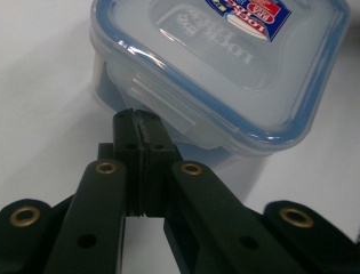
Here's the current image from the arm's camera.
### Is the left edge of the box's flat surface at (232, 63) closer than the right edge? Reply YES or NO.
YES

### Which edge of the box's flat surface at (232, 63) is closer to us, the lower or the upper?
the lower edge

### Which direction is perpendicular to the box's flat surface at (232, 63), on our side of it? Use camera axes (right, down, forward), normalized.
[0.36, -0.37, -0.86]

